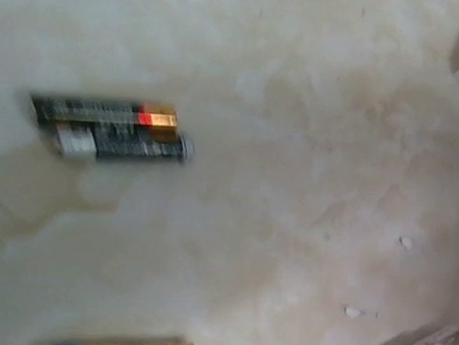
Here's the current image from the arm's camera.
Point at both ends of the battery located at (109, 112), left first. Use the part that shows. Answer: (32, 106) and (177, 117)
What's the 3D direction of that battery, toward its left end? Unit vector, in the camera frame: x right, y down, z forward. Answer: (-0.91, 0.03, -0.41)
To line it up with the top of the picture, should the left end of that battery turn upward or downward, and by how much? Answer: Turn it down by 4 deg.
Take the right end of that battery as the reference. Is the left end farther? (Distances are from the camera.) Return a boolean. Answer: False
